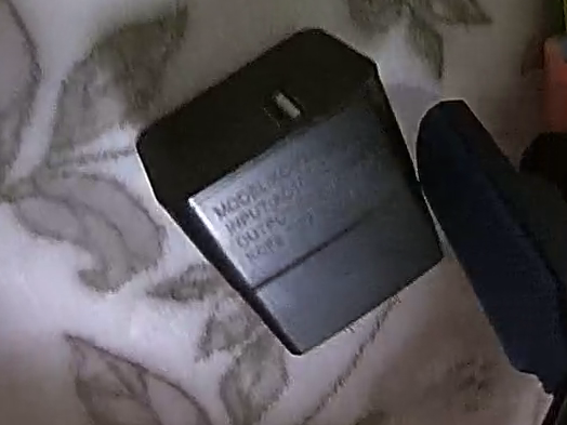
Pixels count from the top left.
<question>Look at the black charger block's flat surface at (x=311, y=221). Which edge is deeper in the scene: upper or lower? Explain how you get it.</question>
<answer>Normal (right, down, forward): (0.31, 0.52, -0.79)
Result: the lower edge</answer>
